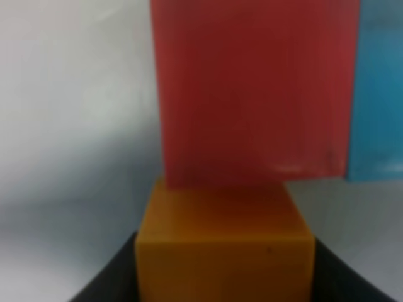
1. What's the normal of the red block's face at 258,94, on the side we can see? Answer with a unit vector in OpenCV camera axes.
[0.02, 0.23, -0.97]
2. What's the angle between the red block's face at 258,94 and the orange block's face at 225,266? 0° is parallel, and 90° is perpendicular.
0°.
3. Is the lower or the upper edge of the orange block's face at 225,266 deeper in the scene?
Lower.
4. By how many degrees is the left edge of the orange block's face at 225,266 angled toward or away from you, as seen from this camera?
Toward by 5°.
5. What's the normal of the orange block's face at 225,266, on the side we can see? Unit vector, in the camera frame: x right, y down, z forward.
[0.02, 0.23, -0.97]
